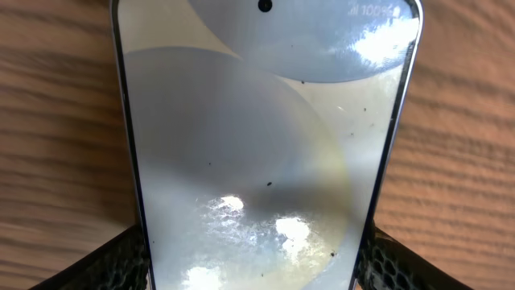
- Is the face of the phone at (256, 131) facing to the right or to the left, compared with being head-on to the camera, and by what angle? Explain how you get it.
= Normal (right, down, forward): x=0.02, y=0.33, z=-0.94
Result: 1 deg to the right
